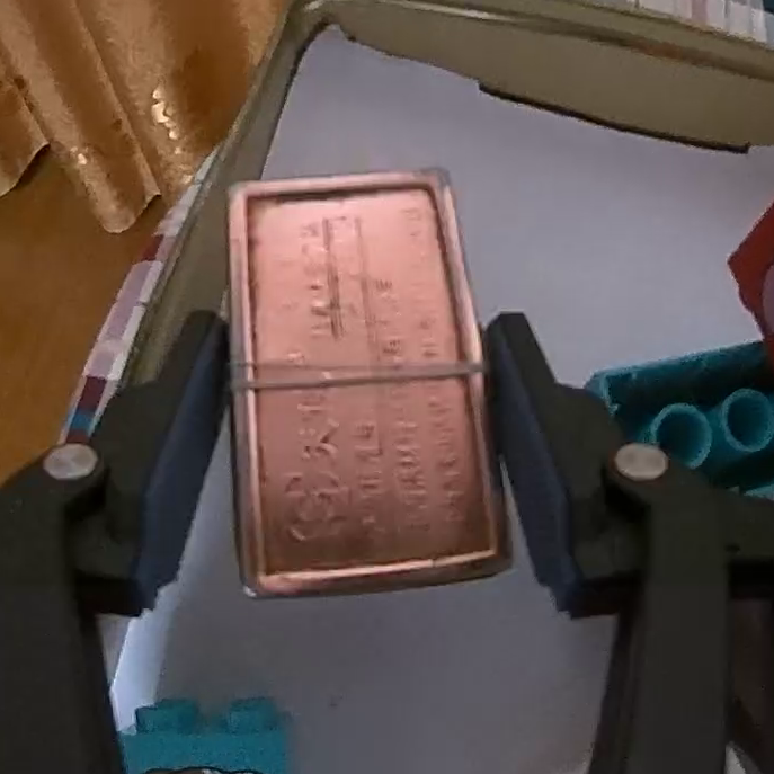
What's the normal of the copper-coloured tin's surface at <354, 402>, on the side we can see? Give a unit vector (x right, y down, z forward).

x=0.08, y=-0.27, z=-0.96

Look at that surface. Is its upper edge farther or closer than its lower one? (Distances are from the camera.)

farther

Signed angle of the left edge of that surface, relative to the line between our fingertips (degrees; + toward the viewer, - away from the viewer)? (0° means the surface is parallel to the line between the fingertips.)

1

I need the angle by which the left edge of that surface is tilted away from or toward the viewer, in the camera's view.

2° toward the viewer

